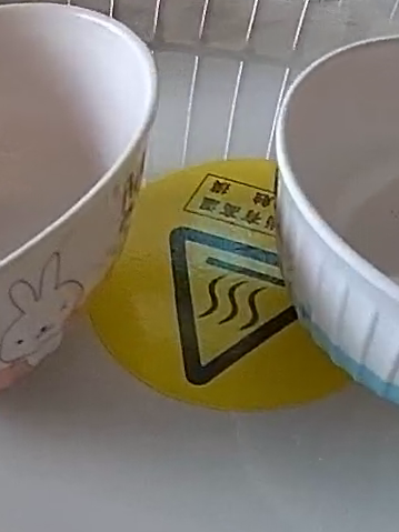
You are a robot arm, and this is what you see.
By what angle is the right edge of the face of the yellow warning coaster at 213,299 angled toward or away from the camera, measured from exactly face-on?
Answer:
2 degrees away
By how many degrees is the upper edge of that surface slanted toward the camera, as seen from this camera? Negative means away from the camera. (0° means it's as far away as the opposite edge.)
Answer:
-39
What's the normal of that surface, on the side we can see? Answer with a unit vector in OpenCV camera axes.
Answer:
(0.02, -0.66, -0.75)
